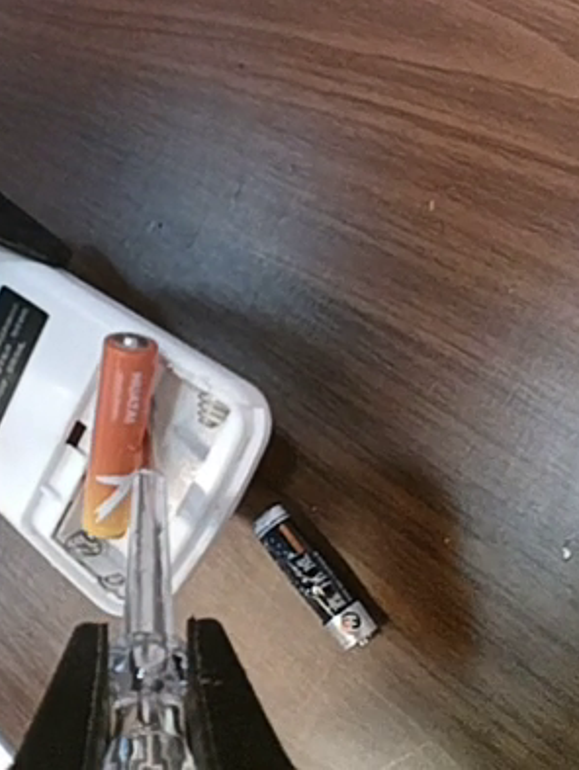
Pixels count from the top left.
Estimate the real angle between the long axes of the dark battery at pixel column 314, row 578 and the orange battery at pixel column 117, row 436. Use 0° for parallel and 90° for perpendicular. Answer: 63 degrees
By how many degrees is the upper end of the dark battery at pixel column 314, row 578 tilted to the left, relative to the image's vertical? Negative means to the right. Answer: 40
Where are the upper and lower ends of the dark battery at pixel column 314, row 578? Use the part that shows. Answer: column 261, row 514 and column 367, row 641
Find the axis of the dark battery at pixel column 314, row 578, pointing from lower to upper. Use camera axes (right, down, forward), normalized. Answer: [-0.65, -0.70, 0.30]
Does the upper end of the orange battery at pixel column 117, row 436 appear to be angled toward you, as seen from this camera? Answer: yes
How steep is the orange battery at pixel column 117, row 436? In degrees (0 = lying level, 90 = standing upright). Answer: 20 degrees
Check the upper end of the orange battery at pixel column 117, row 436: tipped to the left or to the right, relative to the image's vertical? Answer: right
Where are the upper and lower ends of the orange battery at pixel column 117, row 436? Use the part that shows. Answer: column 133, row 334 and column 100, row 538
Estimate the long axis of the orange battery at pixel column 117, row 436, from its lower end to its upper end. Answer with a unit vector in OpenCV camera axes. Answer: [0.21, -0.95, -0.25]
